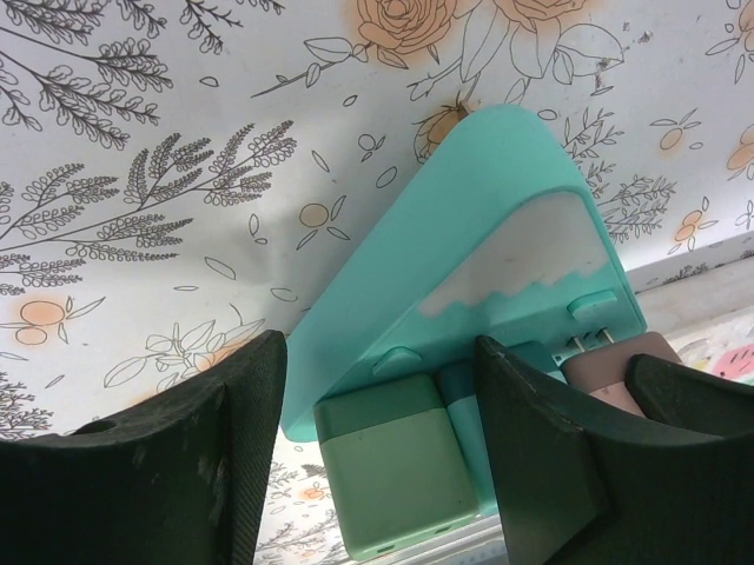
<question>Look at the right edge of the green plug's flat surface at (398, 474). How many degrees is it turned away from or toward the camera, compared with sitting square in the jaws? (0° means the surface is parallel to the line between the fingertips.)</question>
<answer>toward the camera by 2 deg</answer>
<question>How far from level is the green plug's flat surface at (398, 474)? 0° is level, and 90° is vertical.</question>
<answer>73 deg</answer>
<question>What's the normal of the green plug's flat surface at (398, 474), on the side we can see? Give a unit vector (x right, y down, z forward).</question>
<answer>[-0.04, -0.50, -0.87]</answer>
